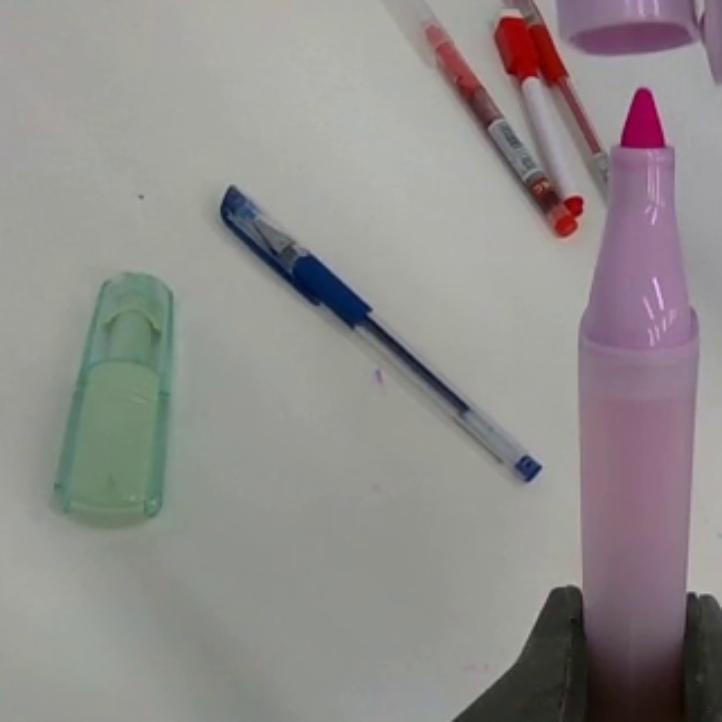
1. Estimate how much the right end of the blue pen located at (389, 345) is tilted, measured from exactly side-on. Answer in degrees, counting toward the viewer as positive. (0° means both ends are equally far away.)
13
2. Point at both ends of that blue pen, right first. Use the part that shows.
(535, 475) and (221, 197)
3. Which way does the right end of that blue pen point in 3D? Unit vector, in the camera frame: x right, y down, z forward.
x=0.72, y=0.66, z=-0.22
